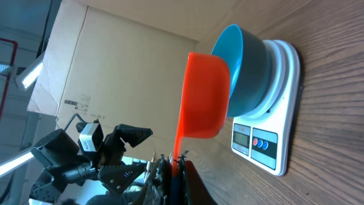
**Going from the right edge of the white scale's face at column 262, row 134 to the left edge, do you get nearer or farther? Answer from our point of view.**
Farther.

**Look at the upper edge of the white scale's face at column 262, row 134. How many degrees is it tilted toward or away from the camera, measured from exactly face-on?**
Away from the camera by 4 degrees.

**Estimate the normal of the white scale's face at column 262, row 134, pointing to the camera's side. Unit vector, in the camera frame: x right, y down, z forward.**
[-0.97, -0.11, -0.20]

